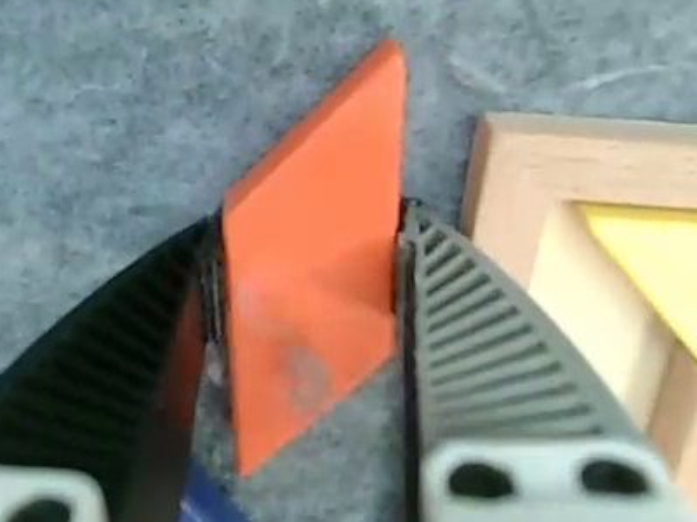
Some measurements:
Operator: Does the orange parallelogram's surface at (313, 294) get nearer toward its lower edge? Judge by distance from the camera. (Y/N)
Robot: N
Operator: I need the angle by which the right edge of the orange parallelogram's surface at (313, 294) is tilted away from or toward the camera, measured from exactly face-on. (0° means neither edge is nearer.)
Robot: away from the camera by 3 degrees
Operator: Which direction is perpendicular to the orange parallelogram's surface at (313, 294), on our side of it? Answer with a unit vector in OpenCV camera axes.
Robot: [0.09, 0.50, -0.86]
